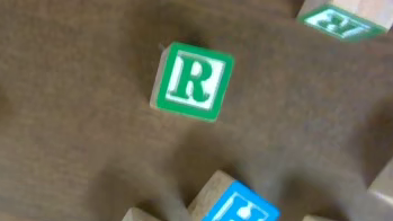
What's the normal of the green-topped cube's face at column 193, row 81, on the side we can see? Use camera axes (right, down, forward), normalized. (0.20, 0.03, -0.98)
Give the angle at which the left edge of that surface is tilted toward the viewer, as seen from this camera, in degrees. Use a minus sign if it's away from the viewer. 11
